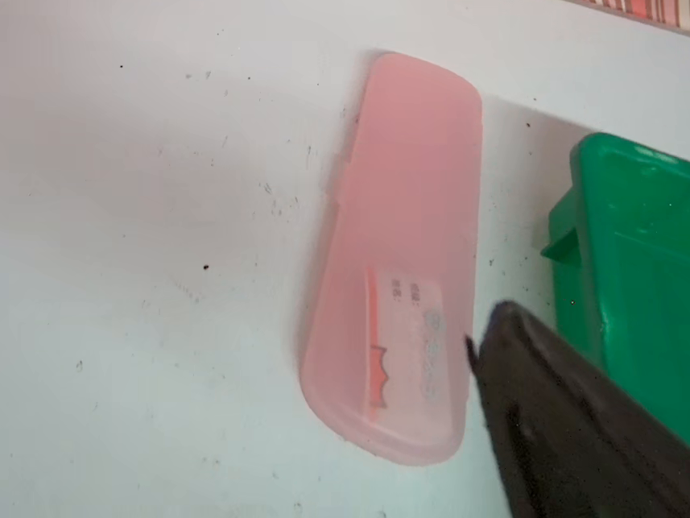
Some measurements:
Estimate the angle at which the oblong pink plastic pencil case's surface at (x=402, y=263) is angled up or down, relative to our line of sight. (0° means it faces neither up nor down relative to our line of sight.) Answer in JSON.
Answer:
{"direction": "up", "degrees": 24}
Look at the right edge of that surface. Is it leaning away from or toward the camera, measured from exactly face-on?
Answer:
away
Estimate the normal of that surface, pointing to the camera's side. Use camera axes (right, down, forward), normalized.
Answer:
x=0.25, y=-0.38, z=-0.89
